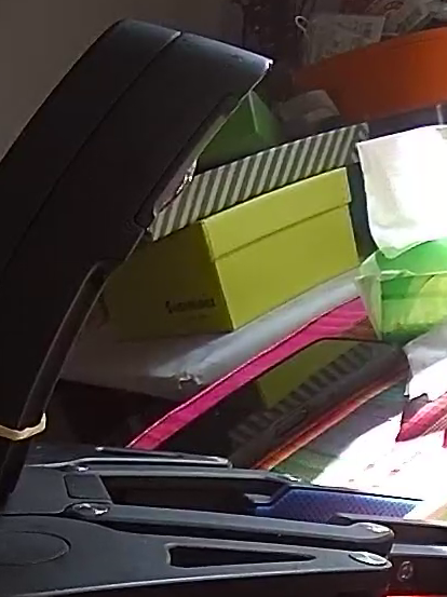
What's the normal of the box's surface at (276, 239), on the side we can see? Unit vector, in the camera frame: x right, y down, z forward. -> [0.48, -0.03, -0.88]
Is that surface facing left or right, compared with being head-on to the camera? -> right
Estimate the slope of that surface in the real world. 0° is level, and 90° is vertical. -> 90°
